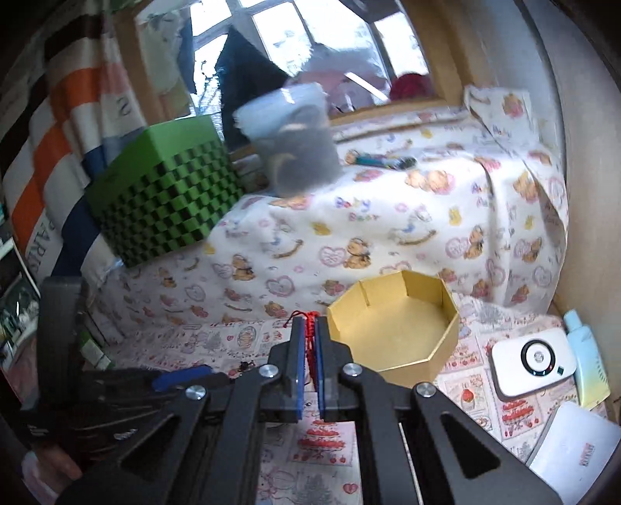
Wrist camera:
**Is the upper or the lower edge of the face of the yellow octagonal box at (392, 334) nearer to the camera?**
Lower

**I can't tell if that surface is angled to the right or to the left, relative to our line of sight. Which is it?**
Left

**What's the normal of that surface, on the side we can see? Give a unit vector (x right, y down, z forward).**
[-0.39, -0.83, -0.40]

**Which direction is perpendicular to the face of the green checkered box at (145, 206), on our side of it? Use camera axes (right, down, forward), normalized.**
[-0.10, 0.57, -0.81]

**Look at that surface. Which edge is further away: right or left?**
Left

